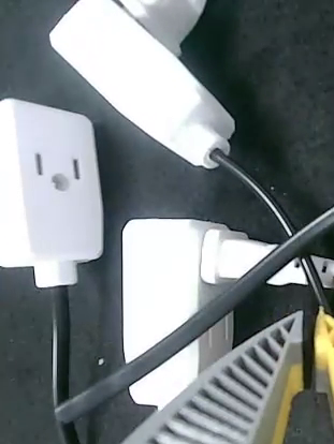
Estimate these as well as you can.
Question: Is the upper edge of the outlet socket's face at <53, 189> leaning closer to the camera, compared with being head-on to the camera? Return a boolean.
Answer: False

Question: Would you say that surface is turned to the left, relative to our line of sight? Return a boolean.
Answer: False

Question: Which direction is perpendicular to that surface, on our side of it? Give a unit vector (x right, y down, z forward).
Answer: x=0.59, y=-0.10, z=-0.80

